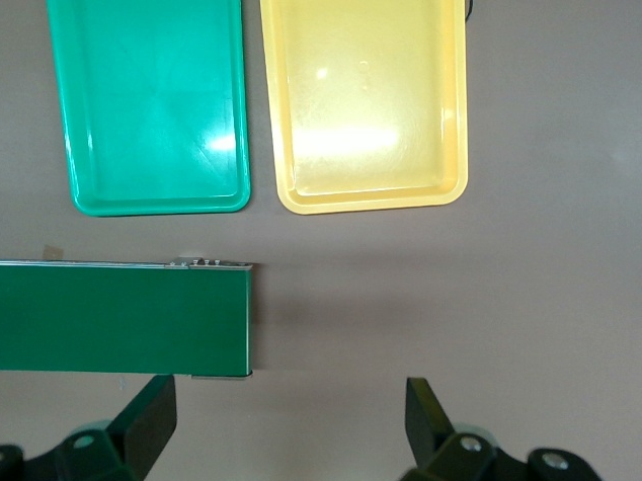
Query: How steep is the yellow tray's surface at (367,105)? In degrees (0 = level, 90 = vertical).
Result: 1 degree
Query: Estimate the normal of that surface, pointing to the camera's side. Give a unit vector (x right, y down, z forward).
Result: [0.00, 0.15, -0.99]
